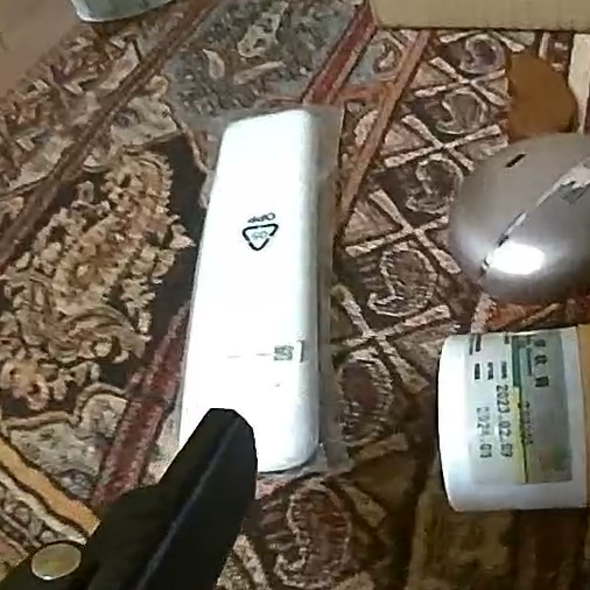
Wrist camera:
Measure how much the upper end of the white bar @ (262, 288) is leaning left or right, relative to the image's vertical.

Right by 3°.

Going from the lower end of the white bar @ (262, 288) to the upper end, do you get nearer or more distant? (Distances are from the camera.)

More distant.

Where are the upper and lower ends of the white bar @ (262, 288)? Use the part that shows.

(277, 106) and (255, 471)

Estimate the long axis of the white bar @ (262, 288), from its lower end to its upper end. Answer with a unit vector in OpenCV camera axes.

(0.02, -0.77, 0.63)

